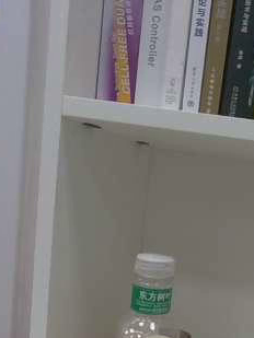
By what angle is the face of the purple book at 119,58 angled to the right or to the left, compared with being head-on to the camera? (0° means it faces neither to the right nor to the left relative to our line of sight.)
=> 24 degrees left
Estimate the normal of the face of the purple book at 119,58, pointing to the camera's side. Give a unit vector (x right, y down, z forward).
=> [-0.40, -0.05, -0.92]
